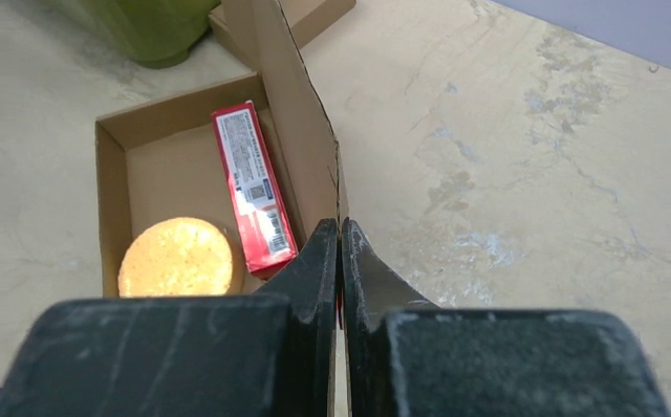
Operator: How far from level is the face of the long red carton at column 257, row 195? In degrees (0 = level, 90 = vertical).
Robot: 4°
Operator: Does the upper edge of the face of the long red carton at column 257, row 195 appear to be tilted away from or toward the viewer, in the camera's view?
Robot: Away
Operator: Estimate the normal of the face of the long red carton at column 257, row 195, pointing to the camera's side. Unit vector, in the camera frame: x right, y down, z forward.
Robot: [-0.04, -0.36, -0.93]
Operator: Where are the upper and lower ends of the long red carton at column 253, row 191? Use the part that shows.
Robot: column 230, row 105 and column 277, row 275
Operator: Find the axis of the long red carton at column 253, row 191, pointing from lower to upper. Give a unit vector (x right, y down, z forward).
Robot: [-0.32, -0.88, 0.35]
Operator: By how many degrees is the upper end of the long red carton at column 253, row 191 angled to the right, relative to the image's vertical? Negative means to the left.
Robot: -15
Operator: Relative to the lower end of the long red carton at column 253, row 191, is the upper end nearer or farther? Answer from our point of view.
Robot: Farther
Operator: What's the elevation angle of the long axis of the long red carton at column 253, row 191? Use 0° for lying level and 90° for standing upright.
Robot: 3°
